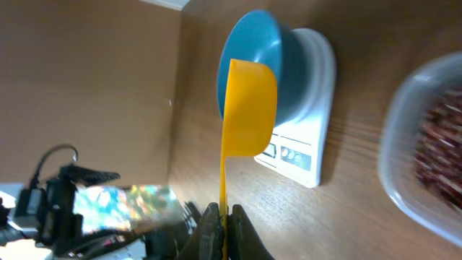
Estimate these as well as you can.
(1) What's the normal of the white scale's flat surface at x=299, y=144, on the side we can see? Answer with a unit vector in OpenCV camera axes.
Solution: x=-0.89, y=0.05, z=-0.46
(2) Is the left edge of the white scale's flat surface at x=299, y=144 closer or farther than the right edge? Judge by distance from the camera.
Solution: farther
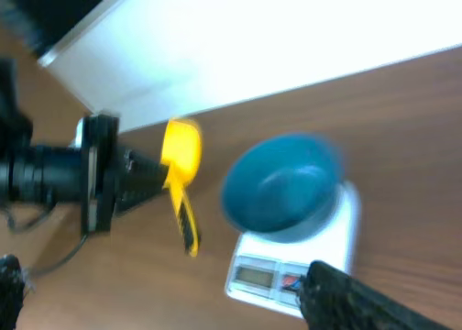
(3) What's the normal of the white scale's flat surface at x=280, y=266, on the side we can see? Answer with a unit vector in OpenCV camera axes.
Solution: x=-0.53, y=-0.52, z=-0.67
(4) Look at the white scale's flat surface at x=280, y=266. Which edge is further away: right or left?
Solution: left
